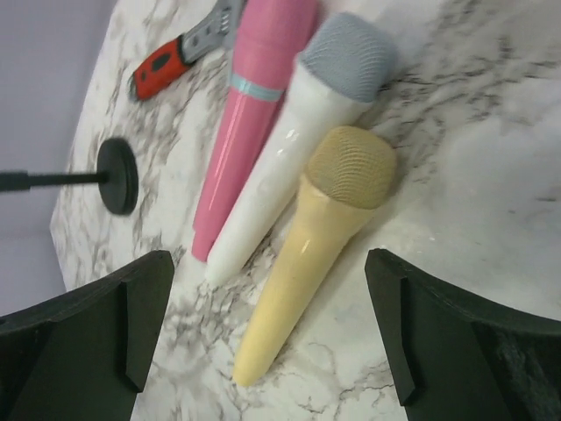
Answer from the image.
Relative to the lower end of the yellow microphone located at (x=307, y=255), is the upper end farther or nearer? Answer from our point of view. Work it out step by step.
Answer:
Ends: upper (x=370, y=132); lower (x=240, y=385)
Axis, lower to upper (right, down, forward): x=0.31, y=-0.76, z=-0.57
Result: Nearer.
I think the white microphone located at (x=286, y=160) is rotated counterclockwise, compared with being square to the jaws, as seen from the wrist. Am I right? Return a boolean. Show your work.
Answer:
Ends: upper (x=370, y=22); lower (x=210, y=284)
Axis, lower to upper (right, down, forward): x=0.42, y=-0.62, z=-0.66
Fingers: x=0.00, y=-0.76, z=0.65
Result: False
